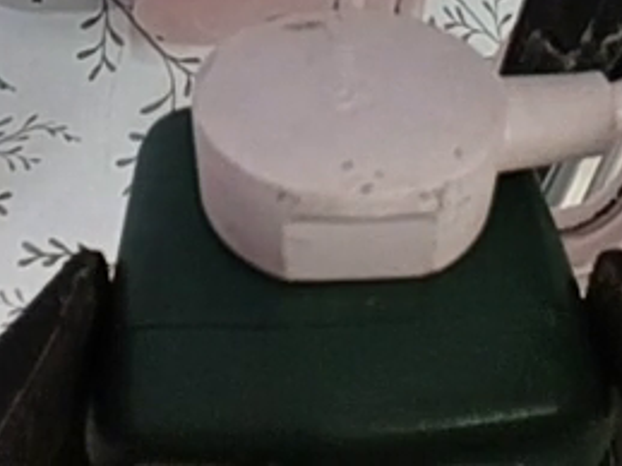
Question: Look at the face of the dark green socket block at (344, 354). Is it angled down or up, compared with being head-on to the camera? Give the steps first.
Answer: Normal (right, down, forward): x=0.01, y=-0.52, z=-0.85
Result: Up

